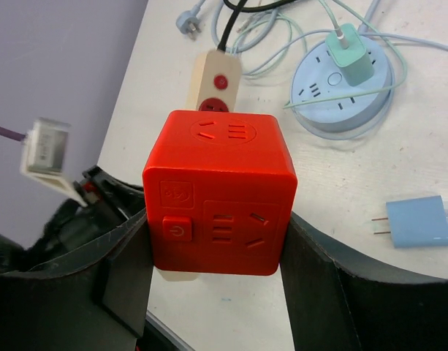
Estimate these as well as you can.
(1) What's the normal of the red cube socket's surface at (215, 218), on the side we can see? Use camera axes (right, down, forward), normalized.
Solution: x=-0.01, y=0.49, z=-0.87
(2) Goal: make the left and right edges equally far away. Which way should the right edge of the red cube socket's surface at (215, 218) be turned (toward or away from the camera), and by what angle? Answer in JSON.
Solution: {"turn": "away", "degrees": 3}
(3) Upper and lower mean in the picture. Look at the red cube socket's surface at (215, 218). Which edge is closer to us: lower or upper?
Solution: The upper edge.
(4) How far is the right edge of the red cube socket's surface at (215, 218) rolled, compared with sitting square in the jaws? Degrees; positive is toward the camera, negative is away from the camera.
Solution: 1
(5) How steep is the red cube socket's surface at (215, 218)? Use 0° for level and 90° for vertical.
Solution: 53°.
